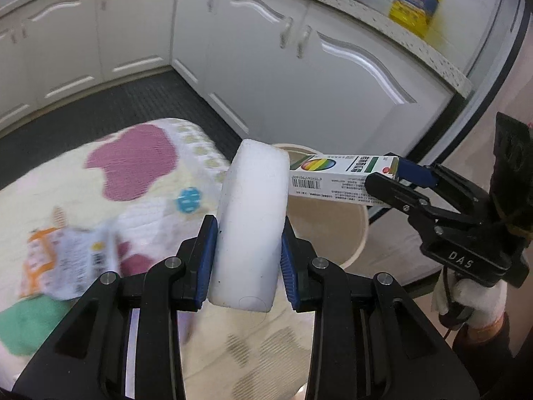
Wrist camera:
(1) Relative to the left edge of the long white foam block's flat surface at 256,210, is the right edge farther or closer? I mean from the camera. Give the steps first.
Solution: Normal (right, down, forward): (0.33, -0.32, -0.89)
Result: Farther
